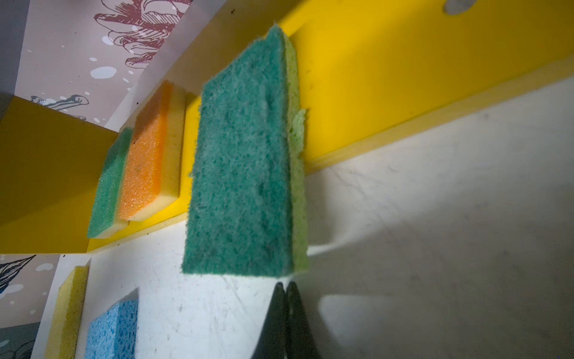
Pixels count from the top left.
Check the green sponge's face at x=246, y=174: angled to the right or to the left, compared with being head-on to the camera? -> left
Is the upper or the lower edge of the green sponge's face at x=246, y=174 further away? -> upper
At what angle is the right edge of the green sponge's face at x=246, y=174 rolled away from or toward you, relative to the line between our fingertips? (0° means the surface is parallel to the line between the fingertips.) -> toward by 36 degrees
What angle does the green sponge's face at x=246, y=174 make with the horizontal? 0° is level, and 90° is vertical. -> 1 degree
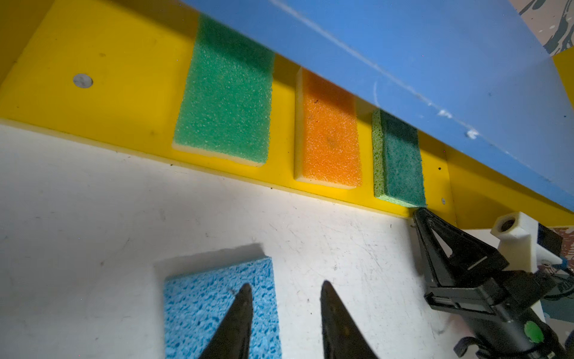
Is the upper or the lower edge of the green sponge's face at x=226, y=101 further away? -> upper
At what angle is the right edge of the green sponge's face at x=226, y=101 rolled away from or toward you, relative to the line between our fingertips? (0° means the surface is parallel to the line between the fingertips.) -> away by 26 degrees
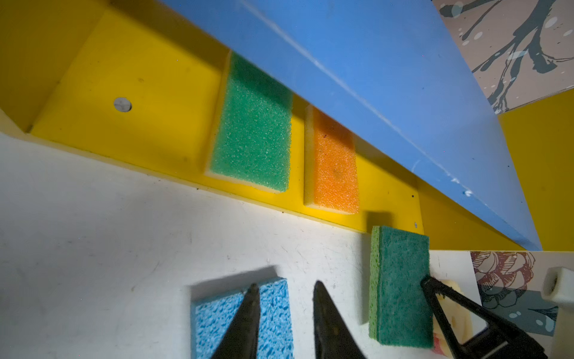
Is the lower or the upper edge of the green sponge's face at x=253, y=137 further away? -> upper
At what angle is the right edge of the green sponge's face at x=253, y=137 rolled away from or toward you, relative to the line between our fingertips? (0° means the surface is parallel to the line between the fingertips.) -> away by 36 degrees
